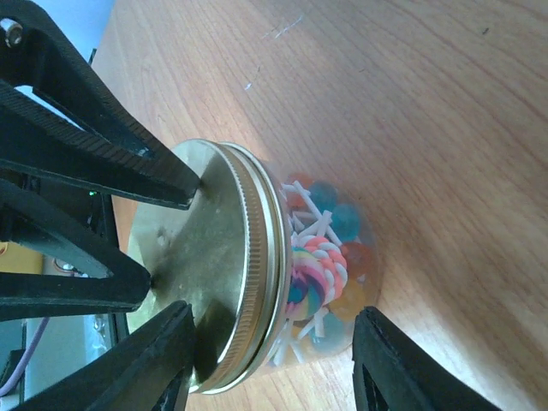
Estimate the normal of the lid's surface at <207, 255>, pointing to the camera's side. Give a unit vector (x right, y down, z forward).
(-0.72, -0.13, -0.68)
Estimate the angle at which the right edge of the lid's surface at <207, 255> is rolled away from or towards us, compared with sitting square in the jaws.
Towards by 45 degrees
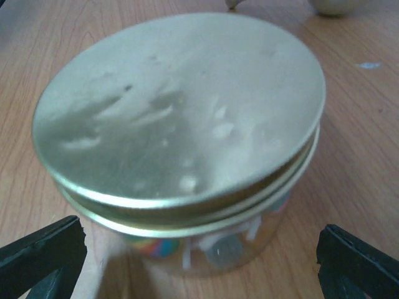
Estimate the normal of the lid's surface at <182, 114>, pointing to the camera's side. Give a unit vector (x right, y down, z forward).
(-0.11, -0.61, -0.79)
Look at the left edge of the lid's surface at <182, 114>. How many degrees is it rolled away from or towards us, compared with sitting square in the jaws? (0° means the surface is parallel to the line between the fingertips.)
Away by 6 degrees
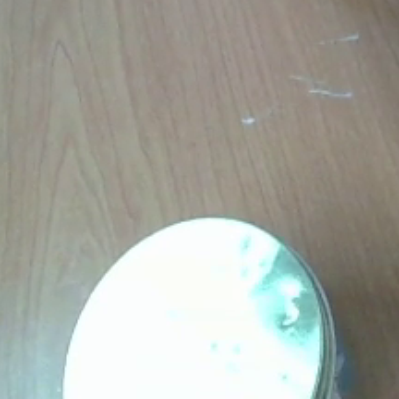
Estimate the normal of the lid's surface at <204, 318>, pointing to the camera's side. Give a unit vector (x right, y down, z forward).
(-0.33, -0.40, -0.85)
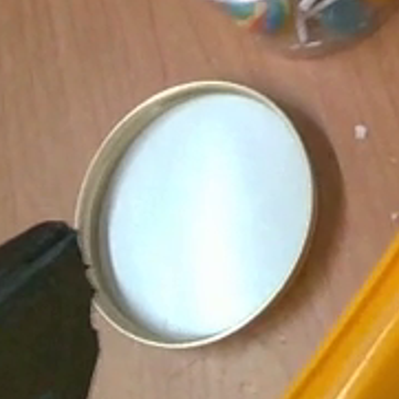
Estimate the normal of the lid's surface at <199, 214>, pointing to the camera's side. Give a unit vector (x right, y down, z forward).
(-0.48, -0.18, -0.86)
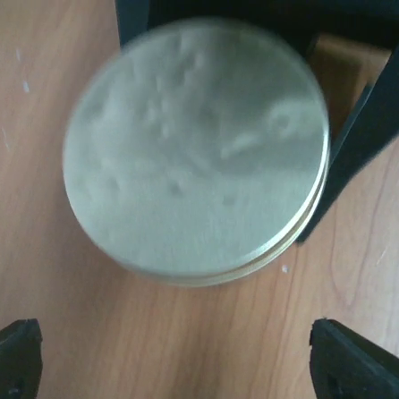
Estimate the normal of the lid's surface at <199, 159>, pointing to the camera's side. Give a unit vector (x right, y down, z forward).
(-0.19, -0.25, -0.95)
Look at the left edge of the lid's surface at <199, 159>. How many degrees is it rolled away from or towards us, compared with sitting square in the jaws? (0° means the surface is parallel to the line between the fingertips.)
Away by 14 degrees
